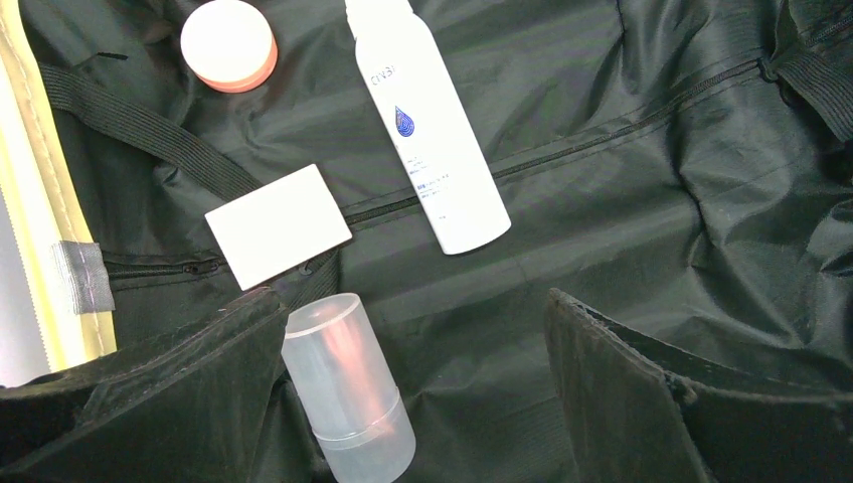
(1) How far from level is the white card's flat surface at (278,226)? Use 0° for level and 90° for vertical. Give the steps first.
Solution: Normal (right, down, forward): [0.15, -0.04, -0.99]
Up: [-0.07, 0.00, -1.00]
Result: 13°
